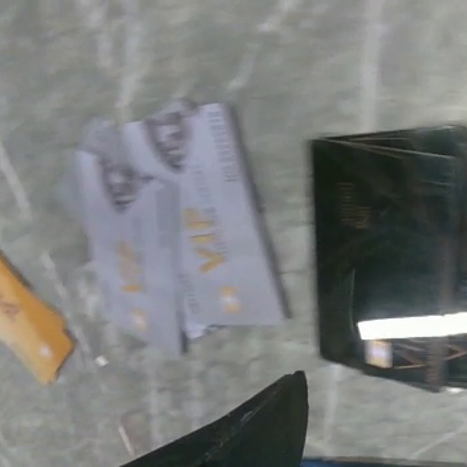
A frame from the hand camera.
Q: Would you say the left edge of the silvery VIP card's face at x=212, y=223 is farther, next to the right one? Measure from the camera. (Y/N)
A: Y
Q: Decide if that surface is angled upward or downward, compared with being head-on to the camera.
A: down
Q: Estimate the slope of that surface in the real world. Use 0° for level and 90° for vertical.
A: 1°
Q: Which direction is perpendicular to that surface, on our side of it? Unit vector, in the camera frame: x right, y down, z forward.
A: (-0.64, 0.31, -0.71)
